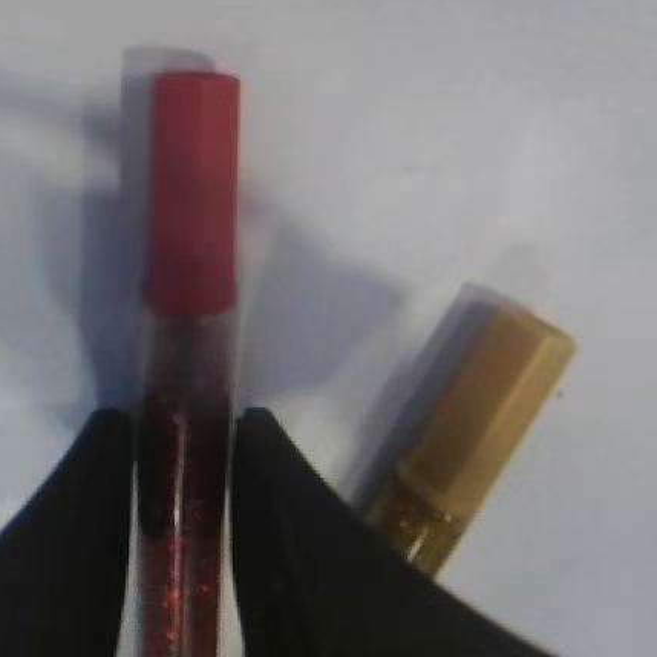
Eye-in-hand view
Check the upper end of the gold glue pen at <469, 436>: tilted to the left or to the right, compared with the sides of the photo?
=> right
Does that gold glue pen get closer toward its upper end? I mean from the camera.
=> yes
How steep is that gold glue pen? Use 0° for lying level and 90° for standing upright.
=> 1°
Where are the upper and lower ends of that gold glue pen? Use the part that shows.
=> <543, 321> and <395, 552>
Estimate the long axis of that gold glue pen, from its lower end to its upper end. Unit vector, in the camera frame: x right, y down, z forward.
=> [0.46, -0.85, -0.25]
